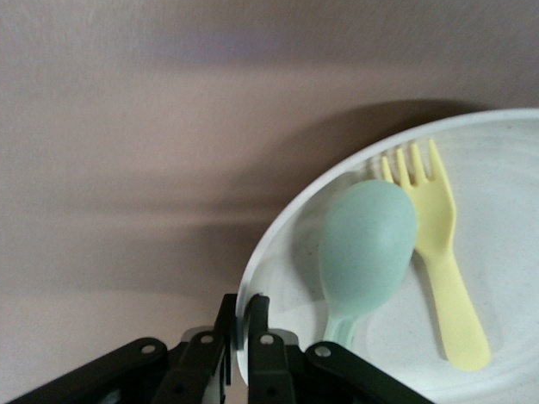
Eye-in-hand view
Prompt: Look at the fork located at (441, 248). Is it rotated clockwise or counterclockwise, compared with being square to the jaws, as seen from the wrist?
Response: Counterclockwise.

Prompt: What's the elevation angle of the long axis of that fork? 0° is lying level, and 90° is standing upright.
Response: 3 degrees.

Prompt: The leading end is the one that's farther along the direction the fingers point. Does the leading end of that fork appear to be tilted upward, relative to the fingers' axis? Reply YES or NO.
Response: NO

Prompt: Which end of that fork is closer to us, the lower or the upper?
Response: The upper end.

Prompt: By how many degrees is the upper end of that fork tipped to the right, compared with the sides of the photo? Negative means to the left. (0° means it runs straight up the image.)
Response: -13

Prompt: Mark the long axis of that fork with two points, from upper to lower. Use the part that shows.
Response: (416, 142) and (469, 369)

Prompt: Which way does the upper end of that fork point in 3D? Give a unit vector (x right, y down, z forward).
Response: [-0.40, -0.81, -0.43]

